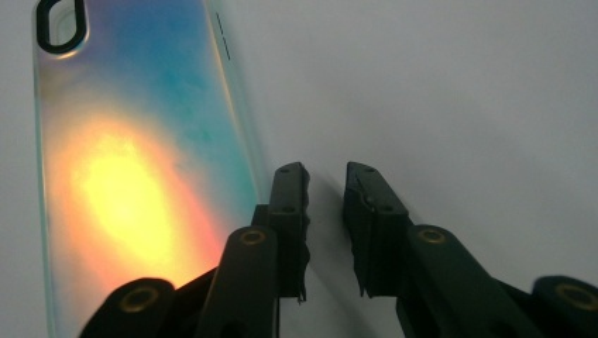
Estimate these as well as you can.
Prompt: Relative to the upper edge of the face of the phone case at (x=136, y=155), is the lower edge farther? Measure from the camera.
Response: no

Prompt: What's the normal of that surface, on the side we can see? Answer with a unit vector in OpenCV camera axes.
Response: [-0.02, -0.25, -0.97]

